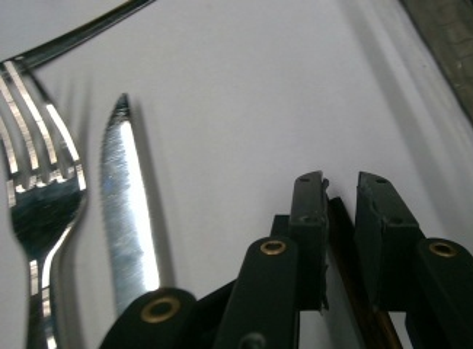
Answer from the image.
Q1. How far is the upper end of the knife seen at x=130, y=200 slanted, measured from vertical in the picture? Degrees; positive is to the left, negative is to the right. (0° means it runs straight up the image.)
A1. 8

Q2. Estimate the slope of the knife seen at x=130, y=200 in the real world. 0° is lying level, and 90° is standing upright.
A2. 0 deg

